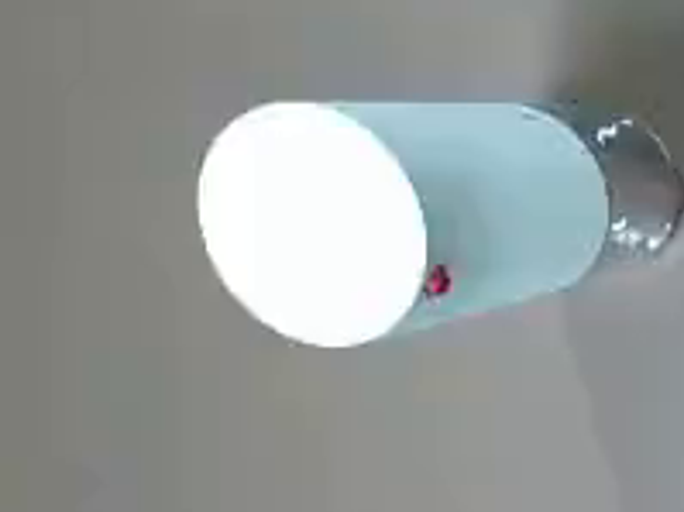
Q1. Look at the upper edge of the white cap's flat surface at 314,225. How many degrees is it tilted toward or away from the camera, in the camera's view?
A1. 5 deg toward the camera

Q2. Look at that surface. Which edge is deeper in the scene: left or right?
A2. the left edge

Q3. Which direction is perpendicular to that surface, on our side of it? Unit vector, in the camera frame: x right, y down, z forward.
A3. (-0.50, 0.10, -0.86)

